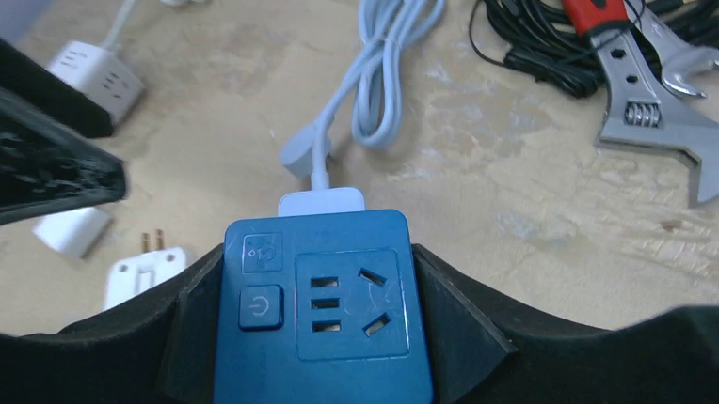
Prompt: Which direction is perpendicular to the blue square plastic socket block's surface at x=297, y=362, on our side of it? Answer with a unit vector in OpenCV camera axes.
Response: x=-0.01, y=-0.45, z=-0.89

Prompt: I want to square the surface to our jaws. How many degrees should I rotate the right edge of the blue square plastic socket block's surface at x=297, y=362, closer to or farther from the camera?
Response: turn it farther from the camera by 5°

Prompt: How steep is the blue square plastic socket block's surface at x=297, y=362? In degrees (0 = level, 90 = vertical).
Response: 12°

